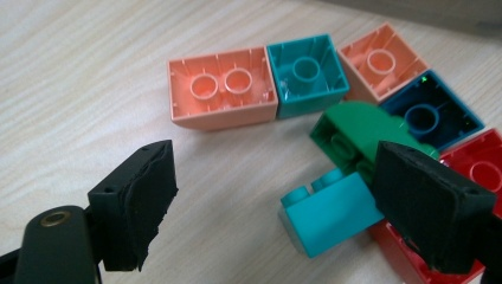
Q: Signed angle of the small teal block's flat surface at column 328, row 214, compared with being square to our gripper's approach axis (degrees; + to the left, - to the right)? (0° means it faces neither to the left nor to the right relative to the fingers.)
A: 3
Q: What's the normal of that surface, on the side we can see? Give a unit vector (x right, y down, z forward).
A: (-0.05, -0.26, -0.97)
